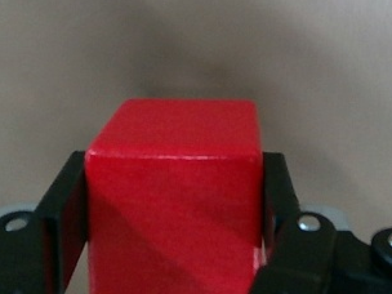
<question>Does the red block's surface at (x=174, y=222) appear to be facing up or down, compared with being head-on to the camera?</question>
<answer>down</answer>
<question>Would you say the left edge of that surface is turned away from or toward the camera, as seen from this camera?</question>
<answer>away from the camera</answer>
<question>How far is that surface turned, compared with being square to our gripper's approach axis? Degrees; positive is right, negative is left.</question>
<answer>-4</answer>
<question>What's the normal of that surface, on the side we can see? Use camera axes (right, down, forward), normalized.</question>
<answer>[-0.10, 0.35, -0.93]</answer>
